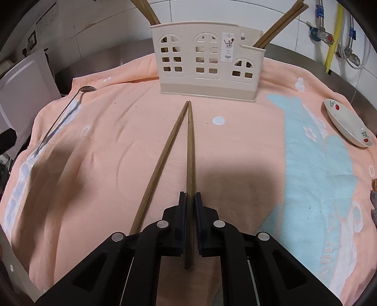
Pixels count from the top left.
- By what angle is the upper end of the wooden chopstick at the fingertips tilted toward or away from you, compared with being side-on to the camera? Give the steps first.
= Ends: upper (190, 101); lower (189, 268)
Axis, lower to upper (right, down, forward): (0.01, -0.75, 0.66)
Result: 41 degrees away from me.
